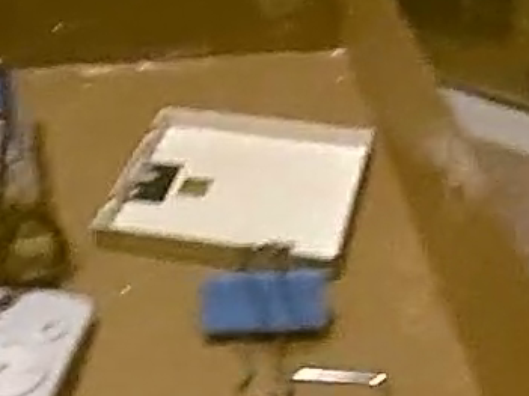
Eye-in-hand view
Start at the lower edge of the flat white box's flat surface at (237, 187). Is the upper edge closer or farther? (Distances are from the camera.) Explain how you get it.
Normal (right, down, forward): [-0.02, -0.82, -0.58]
Result: Farther.
